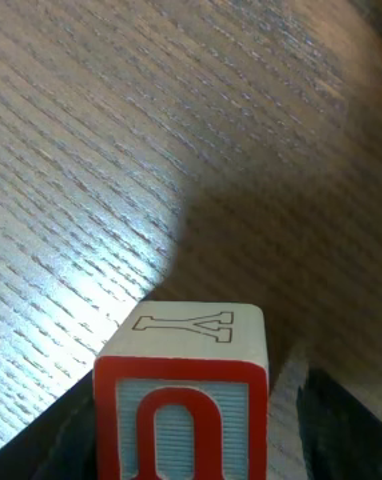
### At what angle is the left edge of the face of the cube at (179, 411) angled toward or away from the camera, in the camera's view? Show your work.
Normal (right, down, forward): (-0.05, 0.14, -0.99)
Result: Away by 5 degrees

